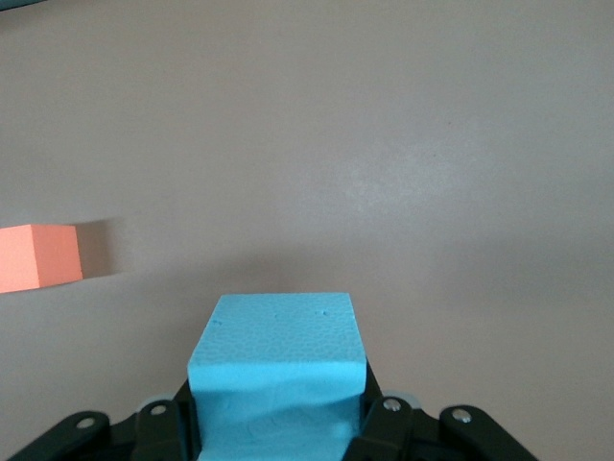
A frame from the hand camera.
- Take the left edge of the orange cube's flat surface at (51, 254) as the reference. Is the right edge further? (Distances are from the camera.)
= Yes.
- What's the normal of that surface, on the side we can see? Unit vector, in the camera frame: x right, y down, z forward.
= (0.99, -0.15, -0.03)
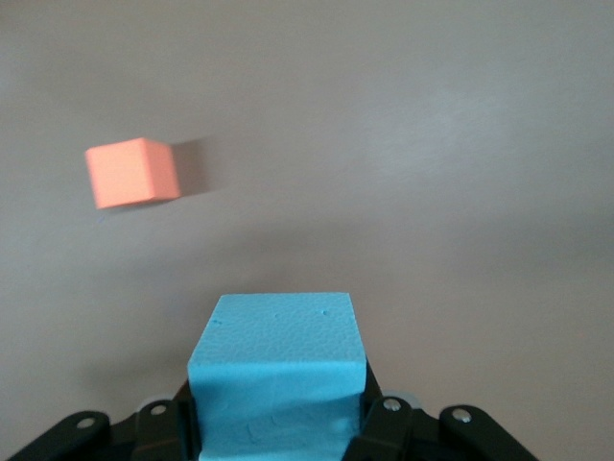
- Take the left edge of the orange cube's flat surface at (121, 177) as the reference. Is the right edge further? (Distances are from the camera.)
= No.
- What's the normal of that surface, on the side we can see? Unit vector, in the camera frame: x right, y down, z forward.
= (-0.08, 0.11, -0.99)
